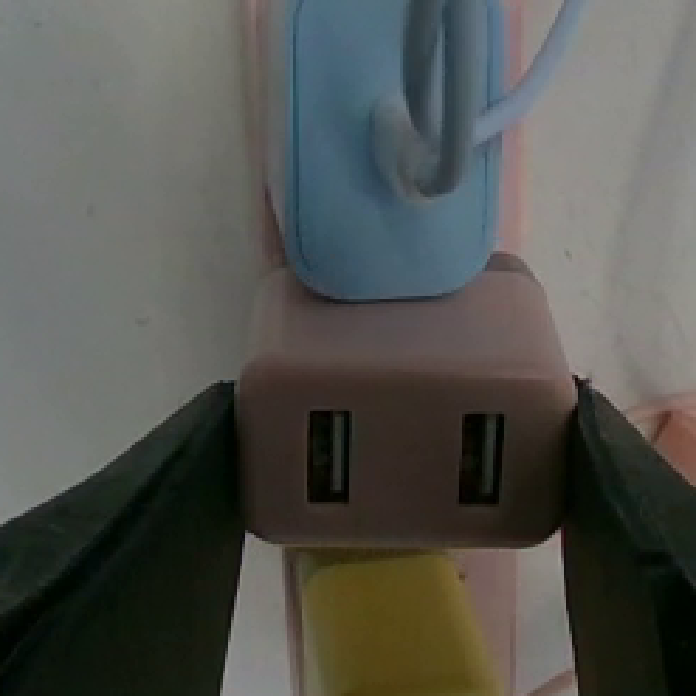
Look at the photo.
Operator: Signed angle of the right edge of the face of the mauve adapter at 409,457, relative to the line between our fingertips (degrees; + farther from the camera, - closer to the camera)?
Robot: 3
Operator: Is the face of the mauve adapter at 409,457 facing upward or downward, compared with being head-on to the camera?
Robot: down
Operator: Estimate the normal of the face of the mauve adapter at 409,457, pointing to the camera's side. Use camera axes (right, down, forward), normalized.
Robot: (-0.04, 0.41, -0.91)
